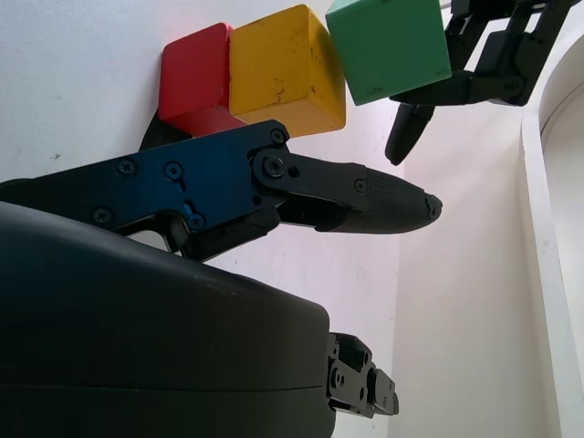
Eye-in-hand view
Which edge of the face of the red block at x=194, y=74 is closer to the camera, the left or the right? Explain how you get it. Normal (right, down, forward): [-0.48, -0.10, -0.87]
Result: Right
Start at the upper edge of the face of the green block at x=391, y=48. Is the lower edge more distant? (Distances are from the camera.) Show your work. Normal (right, down, forward): [-0.23, 0.67, -0.71]
Result: Yes
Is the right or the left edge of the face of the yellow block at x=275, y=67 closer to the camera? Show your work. Normal (right, down, forward): [-0.44, -0.07, -0.90]
Result: Right
